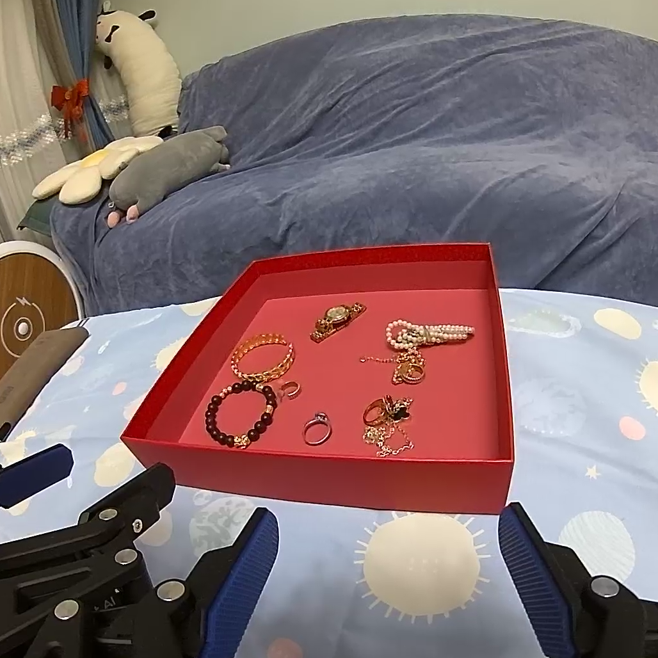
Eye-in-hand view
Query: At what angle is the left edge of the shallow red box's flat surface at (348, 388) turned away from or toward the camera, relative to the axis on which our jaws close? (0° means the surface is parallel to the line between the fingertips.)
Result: Away by 8 deg
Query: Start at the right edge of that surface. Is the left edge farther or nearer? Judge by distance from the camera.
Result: Farther
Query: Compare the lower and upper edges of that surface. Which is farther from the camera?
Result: Upper
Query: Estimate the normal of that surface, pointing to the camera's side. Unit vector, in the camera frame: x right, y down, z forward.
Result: (-0.23, -0.80, -0.55)
